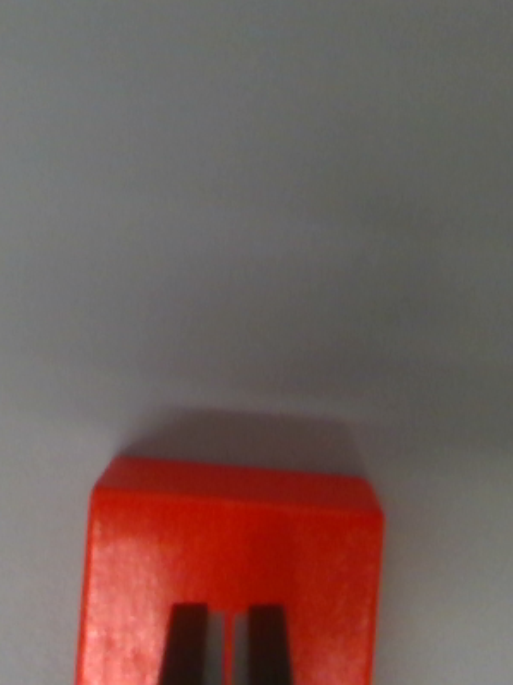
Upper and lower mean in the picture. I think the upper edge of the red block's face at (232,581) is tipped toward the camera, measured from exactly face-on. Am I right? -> Yep
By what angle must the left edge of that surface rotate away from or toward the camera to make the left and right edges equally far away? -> Turn it toward the camera by 4°
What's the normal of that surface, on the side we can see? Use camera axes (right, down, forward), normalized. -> [-0.04, 0.10, -0.99]
